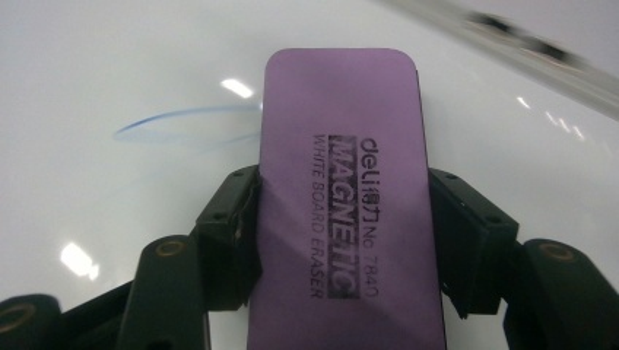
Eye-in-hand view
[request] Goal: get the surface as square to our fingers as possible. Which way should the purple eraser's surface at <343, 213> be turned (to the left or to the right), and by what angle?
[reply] Turn it to the right by 3°.
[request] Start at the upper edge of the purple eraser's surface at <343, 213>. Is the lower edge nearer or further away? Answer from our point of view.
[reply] Nearer.
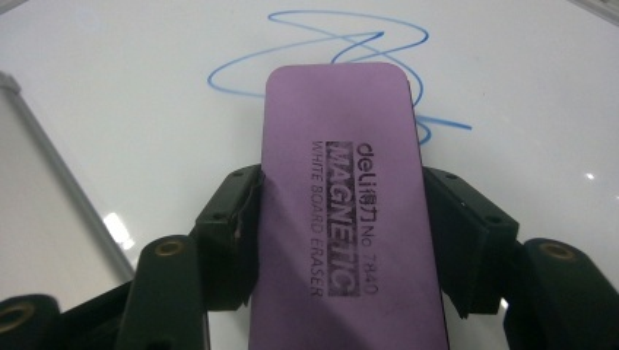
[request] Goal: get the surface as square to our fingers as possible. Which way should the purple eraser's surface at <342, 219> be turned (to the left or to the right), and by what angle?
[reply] Turn it to the right by 6°.
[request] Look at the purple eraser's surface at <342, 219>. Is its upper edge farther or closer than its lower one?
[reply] Farther.
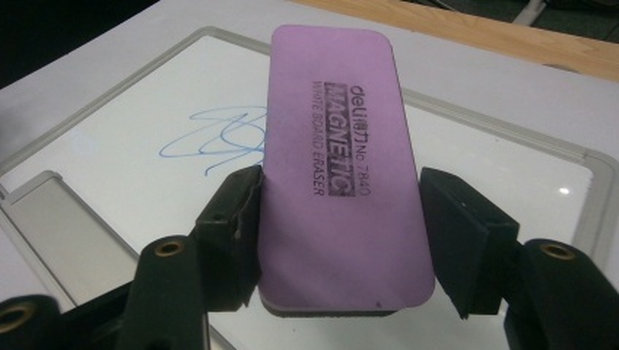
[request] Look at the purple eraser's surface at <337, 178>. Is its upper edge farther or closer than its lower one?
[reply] Farther.
